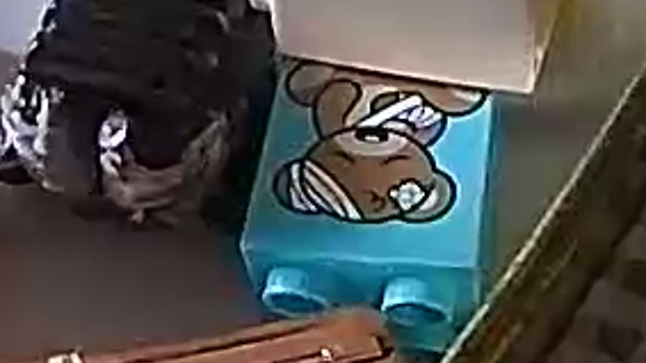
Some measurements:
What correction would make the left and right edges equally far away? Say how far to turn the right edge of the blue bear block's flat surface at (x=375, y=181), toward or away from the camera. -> turn it away from the camera by 4 degrees
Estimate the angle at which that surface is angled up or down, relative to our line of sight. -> up by 28 degrees
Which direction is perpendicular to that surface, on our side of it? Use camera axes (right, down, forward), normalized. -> [-0.09, -0.47, -0.88]
